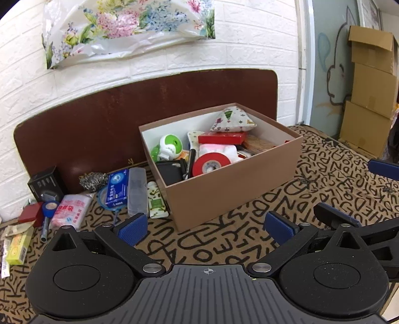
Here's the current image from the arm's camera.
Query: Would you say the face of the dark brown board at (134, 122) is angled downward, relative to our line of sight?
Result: yes
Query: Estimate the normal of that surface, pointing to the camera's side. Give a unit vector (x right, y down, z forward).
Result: [0.42, 0.41, -0.81]
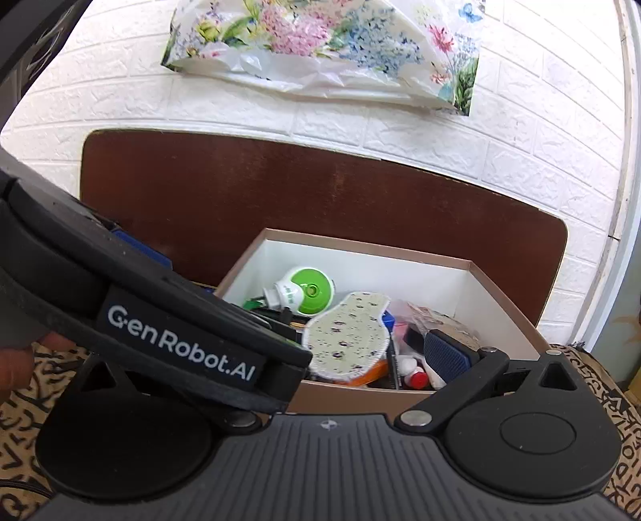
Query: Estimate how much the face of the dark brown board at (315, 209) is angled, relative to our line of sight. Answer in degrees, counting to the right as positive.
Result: -3
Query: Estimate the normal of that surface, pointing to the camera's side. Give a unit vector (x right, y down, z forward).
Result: [-0.04, 0.30, -0.95]
